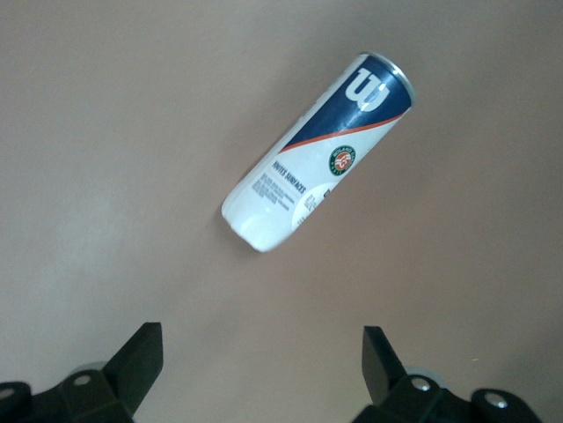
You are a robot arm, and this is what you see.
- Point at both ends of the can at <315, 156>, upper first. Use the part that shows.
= <397, 66> and <241, 237>
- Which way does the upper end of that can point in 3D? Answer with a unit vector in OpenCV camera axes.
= (0.67, -0.74, -0.08)
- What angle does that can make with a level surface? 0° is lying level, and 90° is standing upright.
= 1 degree
